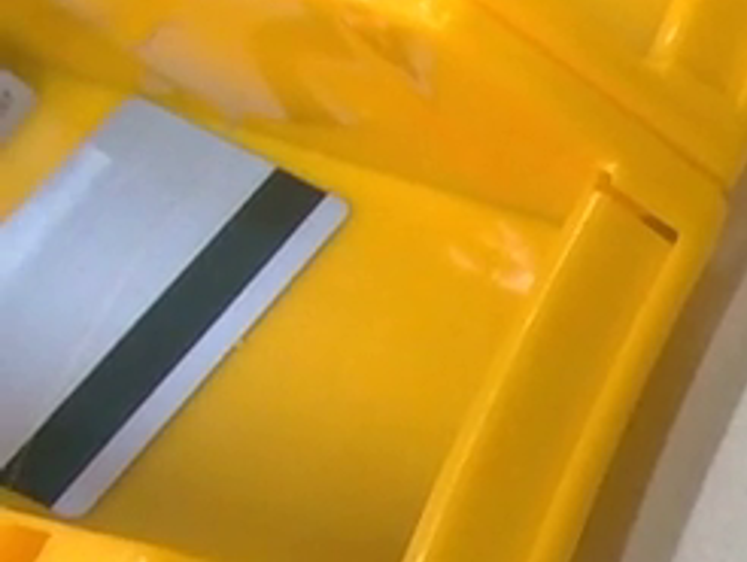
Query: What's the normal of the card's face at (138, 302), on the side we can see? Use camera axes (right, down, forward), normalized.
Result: (-0.35, -0.41, -0.84)
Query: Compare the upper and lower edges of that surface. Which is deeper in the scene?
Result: upper
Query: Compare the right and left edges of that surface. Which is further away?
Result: left
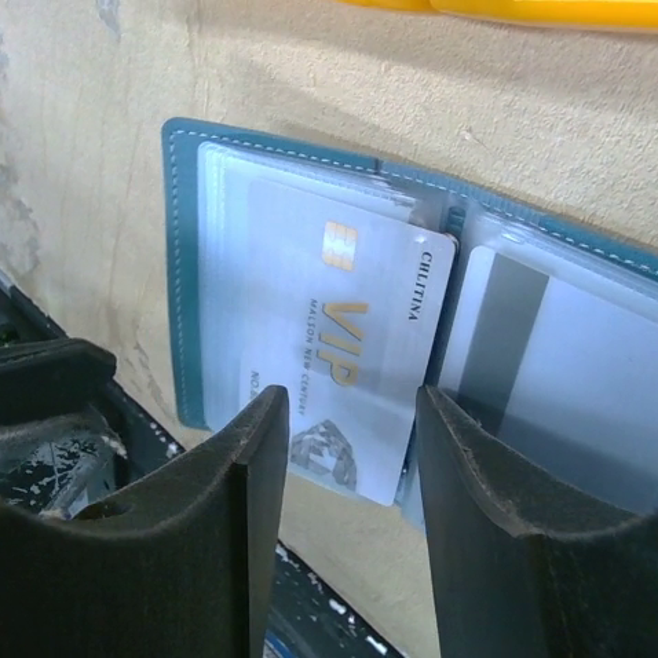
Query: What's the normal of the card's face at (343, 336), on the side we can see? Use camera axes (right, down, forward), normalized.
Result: (-0.53, 0.39, -0.75)
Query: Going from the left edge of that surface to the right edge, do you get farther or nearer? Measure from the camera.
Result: nearer
